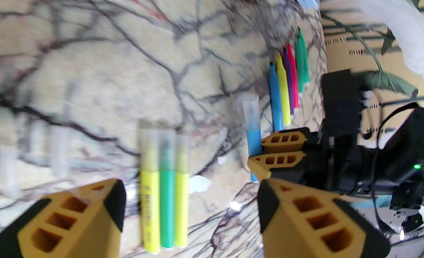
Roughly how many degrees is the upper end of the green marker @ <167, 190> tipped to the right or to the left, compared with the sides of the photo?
0 deg

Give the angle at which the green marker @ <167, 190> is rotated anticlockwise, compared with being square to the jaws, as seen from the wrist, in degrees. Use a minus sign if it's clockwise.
-2

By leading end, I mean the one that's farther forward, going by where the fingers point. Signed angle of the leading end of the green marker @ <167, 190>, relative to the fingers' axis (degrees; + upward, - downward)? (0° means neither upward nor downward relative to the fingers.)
58

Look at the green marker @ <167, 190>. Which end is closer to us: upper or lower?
Upper

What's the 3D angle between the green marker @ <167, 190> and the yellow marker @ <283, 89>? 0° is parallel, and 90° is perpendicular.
17 deg

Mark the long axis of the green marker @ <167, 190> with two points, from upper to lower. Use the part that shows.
<168, 129> and <167, 249>

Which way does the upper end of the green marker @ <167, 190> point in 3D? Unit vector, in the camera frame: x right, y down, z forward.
[0.03, -0.99, -0.12]

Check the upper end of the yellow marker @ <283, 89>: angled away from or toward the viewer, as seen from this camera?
Toward

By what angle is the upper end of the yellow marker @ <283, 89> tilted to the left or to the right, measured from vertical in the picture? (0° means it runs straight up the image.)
Left by 8 deg

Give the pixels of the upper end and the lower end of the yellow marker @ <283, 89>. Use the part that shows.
<278, 53> and <287, 125>

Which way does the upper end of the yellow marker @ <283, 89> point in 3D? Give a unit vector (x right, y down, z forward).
[-0.19, -0.93, -0.31]

